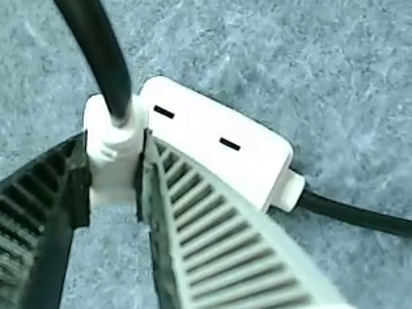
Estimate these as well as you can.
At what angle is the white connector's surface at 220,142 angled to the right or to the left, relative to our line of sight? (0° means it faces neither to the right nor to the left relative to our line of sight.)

2 degrees to the left

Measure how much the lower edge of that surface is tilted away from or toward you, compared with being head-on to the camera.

2 degrees away from me

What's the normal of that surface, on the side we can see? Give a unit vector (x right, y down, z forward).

(-0.06, 0.06, -1.00)

